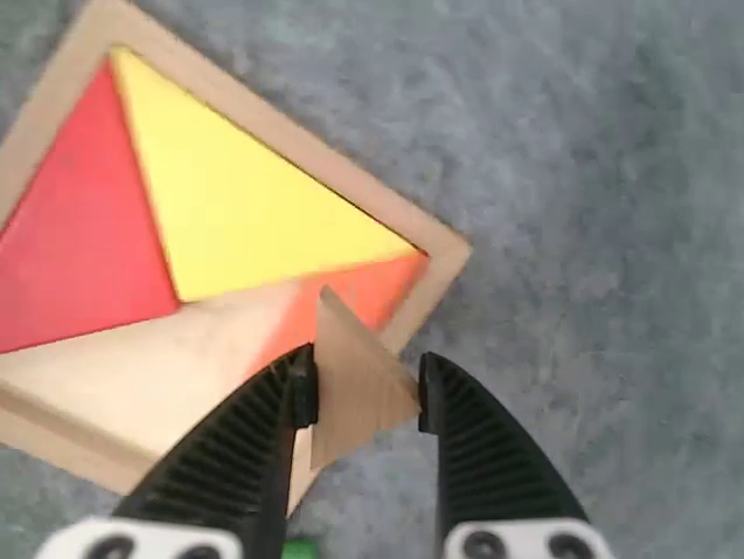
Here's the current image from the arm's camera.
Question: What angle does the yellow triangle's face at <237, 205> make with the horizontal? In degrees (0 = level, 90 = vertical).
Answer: 1°

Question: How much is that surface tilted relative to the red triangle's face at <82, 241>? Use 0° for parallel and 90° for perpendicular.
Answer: 2°

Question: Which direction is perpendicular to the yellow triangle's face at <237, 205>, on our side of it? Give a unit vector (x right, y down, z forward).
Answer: (0.09, 0.20, -0.98)

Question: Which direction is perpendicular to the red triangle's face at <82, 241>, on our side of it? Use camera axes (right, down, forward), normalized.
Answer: (0.12, 0.17, -0.98)

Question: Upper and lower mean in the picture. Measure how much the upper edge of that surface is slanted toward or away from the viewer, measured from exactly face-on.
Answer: toward by 7°

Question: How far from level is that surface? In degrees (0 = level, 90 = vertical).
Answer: 1°

